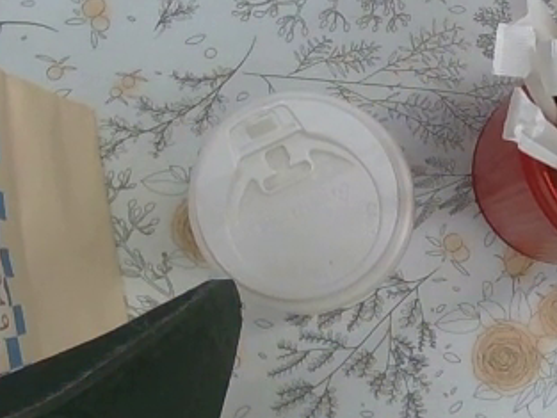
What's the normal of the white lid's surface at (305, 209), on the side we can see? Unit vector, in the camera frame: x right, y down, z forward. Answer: x=-0.11, y=-0.01, z=-0.99
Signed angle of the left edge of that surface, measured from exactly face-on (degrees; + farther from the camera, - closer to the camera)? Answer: 4
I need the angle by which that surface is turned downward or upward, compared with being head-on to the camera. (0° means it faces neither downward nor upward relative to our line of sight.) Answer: 0°
